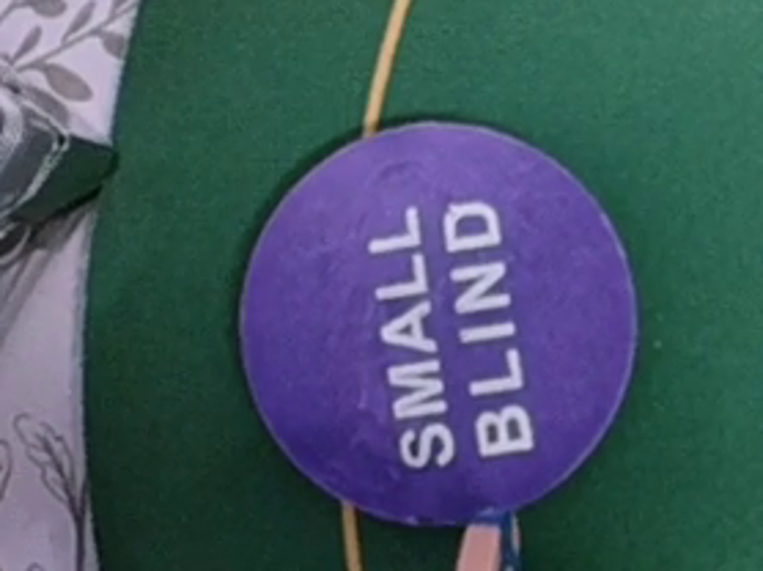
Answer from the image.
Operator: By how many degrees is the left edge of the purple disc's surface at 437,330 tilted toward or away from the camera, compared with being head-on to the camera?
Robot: away from the camera by 8°
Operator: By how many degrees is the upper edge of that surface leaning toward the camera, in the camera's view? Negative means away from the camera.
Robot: 0
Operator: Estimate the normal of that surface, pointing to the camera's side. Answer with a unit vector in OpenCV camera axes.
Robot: [-0.20, -0.04, -0.98]
